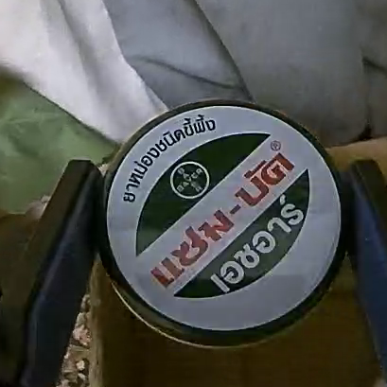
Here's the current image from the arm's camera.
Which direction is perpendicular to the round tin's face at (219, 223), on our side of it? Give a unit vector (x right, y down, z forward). (-0.05, -0.19, -0.98)
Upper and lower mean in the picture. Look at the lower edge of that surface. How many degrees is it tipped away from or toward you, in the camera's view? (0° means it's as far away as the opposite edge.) Toward by 8 deg.
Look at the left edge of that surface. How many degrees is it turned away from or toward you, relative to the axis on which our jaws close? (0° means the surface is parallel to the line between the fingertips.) Away by 1 deg.
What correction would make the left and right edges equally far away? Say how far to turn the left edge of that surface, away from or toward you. Turn it toward me by 1 deg.
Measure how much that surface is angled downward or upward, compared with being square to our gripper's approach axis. Up by 43 deg.
